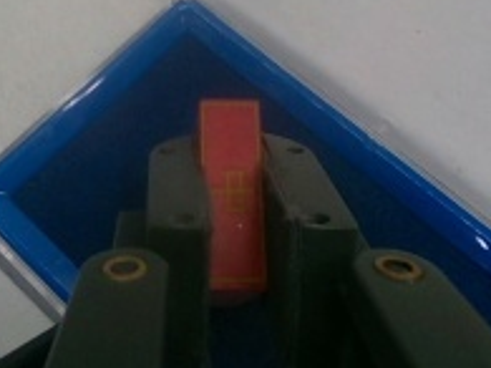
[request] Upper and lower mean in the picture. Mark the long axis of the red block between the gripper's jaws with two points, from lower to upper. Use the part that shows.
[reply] (243, 301) and (228, 100)
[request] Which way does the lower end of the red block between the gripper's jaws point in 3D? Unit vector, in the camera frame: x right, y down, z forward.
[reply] (0.07, 0.93, -0.35)
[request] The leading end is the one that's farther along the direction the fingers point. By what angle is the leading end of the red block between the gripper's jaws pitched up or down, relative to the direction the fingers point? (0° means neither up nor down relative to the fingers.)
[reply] up by 48 degrees
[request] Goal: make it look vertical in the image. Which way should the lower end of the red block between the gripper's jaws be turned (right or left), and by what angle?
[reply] turn it left by 4 degrees
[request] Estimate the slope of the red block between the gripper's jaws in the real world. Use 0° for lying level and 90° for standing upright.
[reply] 4 degrees
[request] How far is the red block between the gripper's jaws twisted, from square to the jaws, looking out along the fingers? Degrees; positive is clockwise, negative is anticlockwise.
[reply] -2
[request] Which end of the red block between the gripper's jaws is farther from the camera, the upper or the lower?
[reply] upper
